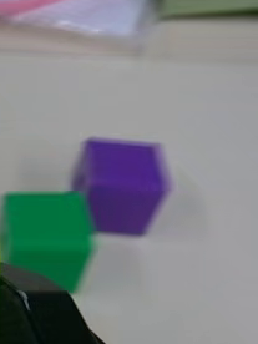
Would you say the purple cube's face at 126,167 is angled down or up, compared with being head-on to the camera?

Up

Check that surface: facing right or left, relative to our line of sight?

Right

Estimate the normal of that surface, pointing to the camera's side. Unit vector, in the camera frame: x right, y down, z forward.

[0.29, -0.73, -0.62]

